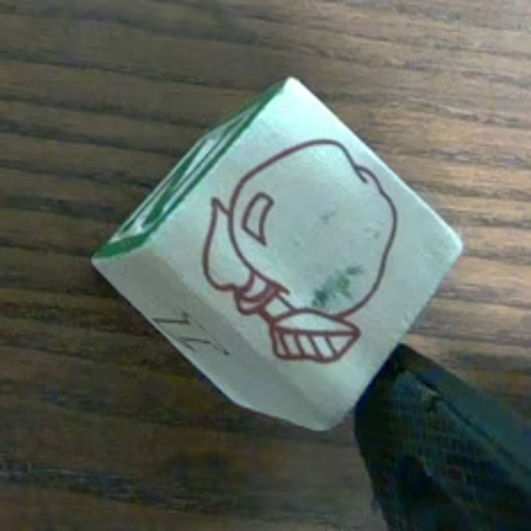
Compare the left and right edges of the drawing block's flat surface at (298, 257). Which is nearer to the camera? left
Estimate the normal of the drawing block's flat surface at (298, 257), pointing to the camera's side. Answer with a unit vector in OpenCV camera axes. [0.38, -0.01, -0.92]
